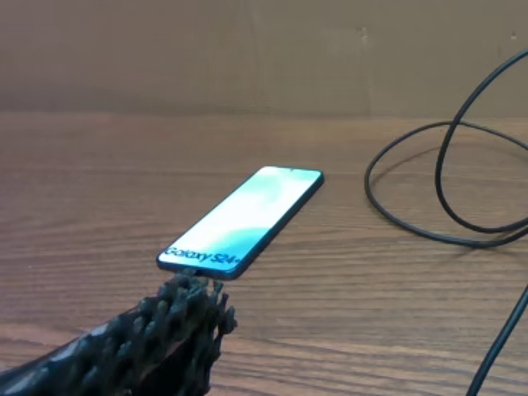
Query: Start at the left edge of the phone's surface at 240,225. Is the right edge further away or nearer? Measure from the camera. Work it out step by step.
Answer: Normal (right, down, forward): x=-0.22, y=-0.84, z=-0.50
Result: Nearer
